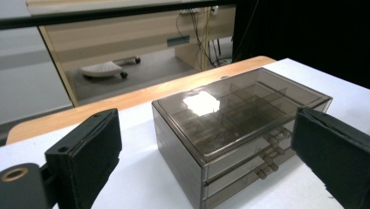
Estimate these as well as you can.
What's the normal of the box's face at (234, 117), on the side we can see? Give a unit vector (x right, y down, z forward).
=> [0.02, -0.84, -0.54]
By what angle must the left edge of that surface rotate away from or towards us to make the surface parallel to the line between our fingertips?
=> turn it away from us by 1°
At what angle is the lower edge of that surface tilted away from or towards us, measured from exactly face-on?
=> towards us by 54°
